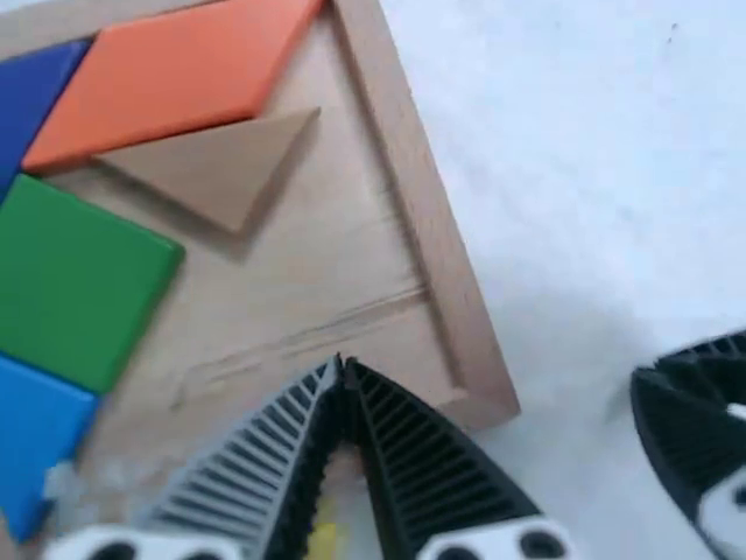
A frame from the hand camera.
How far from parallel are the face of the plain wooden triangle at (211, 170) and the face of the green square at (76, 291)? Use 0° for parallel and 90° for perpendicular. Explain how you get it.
Normal (right, down, forward): x=0.11, y=-0.02, z=-0.99
Other normal: x=0.08, y=0.01, z=-1.00
Result: 2 deg
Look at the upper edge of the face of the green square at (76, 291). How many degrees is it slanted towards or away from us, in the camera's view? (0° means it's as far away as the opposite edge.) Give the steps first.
Normal (right, down, forward): x=0.08, y=0.01, z=-1.00
Result: 2 deg towards
